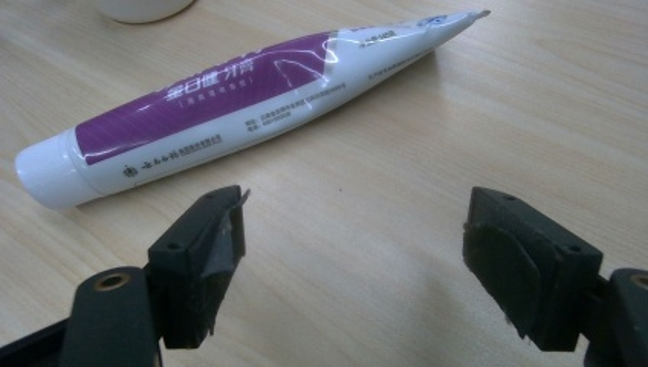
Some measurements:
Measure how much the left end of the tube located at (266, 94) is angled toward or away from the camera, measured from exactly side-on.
6° toward the camera
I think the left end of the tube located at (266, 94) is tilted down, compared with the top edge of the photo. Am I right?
Yes
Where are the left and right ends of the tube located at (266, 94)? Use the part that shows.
(24, 186) and (488, 11)
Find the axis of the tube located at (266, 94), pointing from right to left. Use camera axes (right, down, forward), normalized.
[-0.91, 0.39, -0.13]
